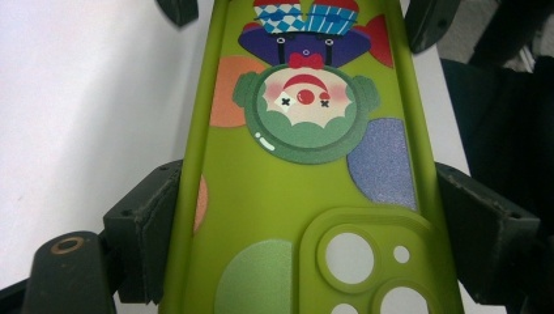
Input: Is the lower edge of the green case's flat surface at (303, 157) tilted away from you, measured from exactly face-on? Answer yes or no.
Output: no
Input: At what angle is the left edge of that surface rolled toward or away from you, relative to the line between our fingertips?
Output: away by 1°
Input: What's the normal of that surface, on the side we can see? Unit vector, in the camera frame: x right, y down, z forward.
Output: (-0.02, -0.40, -0.91)
